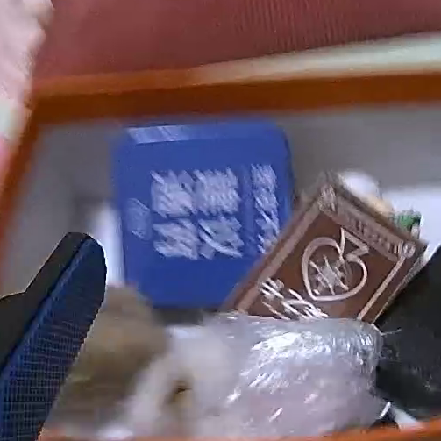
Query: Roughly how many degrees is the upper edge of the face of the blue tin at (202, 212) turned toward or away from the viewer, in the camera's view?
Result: 2° toward the viewer.
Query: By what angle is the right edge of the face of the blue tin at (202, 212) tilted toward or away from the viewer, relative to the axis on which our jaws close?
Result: 3° toward the viewer.
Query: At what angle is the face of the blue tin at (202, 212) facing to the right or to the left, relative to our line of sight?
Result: 11° to the left.
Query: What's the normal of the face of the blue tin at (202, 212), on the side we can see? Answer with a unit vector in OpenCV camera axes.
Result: (-0.16, 0.04, -0.99)
